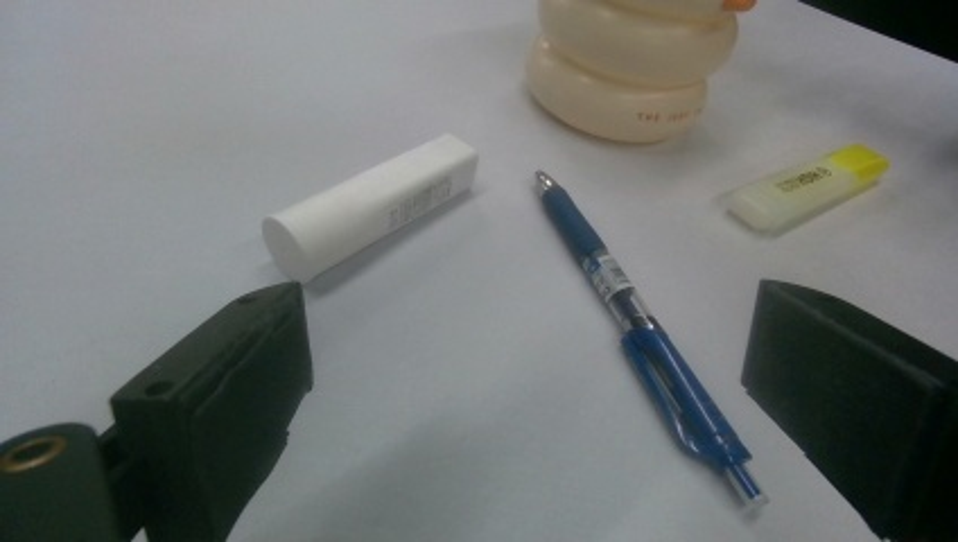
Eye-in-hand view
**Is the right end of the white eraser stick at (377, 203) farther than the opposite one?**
Yes.

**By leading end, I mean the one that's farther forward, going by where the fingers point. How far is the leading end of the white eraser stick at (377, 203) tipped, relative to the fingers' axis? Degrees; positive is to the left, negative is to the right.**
-40

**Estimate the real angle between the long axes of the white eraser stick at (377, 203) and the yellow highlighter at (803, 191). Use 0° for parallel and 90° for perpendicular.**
20 degrees.

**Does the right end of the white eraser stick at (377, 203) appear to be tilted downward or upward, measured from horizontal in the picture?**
Upward.

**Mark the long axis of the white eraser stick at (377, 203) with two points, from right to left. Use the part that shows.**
(475, 152) and (274, 257)

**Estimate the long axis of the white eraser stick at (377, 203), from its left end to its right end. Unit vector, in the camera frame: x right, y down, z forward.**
x=0.62, y=-0.47, z=0.63

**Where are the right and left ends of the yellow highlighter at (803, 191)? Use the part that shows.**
(886, 157) and (733, 220)

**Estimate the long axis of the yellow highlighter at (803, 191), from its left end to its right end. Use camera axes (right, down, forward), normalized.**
x=0.85, y=-0.30, z=0.44

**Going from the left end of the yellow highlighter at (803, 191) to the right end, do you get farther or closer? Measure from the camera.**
Farther.

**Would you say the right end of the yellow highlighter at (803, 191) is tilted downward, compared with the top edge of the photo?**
No.

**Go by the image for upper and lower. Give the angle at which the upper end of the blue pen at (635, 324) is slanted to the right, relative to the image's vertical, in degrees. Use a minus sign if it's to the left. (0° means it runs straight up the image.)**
-33

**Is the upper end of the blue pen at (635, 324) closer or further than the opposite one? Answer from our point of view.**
Further.

